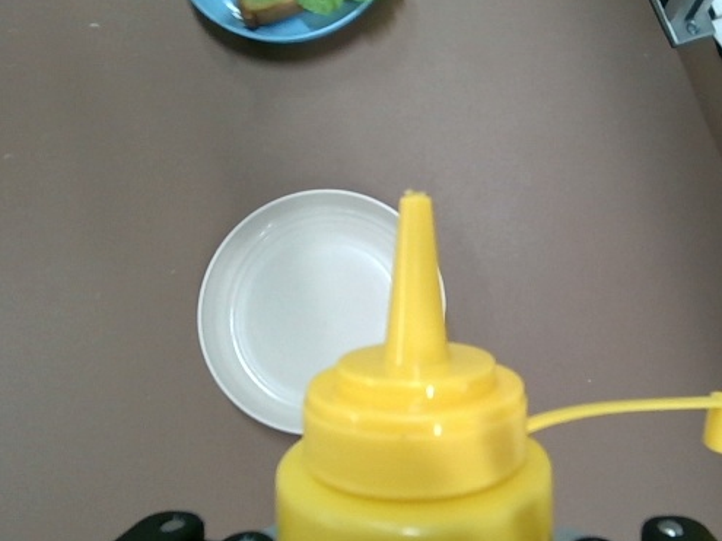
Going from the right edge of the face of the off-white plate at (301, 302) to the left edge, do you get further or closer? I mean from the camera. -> Further.
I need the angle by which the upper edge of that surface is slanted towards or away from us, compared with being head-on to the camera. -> Away by 8°.
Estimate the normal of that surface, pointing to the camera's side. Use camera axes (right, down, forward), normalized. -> x=-0.17, y=-0.18, z=-0.97
